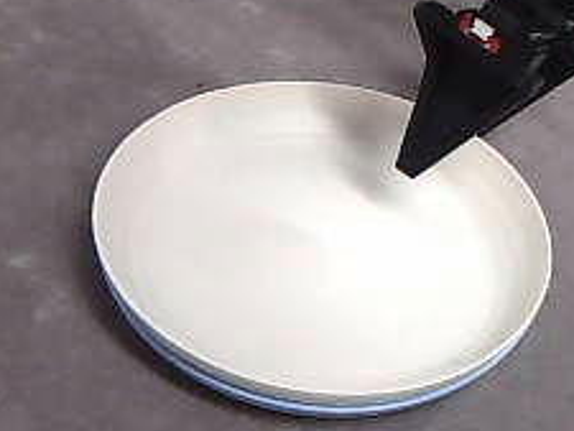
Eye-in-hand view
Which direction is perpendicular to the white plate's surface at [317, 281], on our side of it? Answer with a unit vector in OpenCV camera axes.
[0.11, -0.67, -0.73]
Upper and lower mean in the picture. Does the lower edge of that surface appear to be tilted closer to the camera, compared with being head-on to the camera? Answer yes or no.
Yes.
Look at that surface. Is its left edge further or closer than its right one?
Closer.
